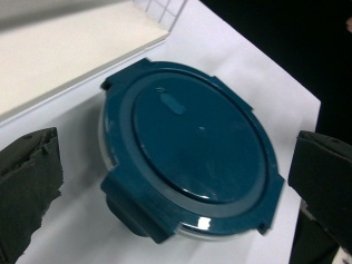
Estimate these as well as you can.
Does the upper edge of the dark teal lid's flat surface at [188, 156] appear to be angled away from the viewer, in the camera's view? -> yes
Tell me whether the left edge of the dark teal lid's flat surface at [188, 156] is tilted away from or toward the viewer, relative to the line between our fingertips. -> toward the viewer
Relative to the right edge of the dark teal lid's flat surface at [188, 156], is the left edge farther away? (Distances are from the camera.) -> no
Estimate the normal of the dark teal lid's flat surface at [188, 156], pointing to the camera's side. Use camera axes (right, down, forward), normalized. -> (0.45, -0.53, -0.72)
